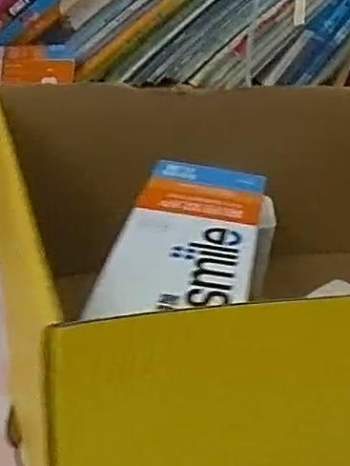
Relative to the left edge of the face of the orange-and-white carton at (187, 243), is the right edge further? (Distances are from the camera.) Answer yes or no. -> Yes
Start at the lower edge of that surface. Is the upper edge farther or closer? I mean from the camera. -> Farther
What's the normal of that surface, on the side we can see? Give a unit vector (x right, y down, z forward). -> x=0.11, y=-0.88, z=-0.47
